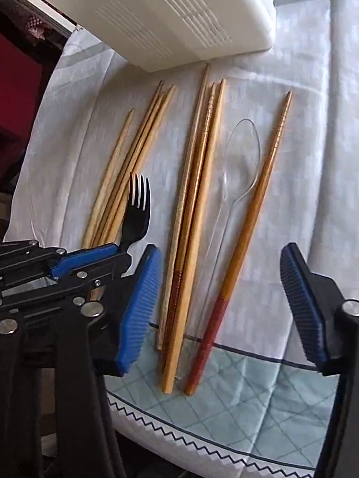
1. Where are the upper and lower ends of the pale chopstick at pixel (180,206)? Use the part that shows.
(207,63) and (158,350)
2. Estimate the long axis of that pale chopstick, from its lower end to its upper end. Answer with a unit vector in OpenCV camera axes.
(0.16, -0.99, 0.00)
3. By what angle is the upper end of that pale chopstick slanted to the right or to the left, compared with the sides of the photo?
10 degrees right
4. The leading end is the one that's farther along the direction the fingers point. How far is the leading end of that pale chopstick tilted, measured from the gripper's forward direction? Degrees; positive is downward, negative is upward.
-63
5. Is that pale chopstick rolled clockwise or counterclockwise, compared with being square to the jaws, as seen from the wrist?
CW
